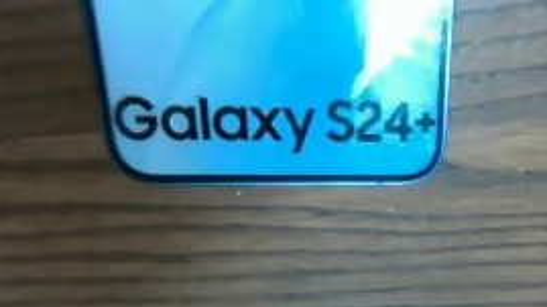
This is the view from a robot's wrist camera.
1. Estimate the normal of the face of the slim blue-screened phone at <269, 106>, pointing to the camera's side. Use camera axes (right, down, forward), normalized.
(-0.04, 0.17, -0.98)
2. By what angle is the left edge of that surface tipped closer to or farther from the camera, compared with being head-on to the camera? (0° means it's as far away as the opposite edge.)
Farther by 2 degrees.
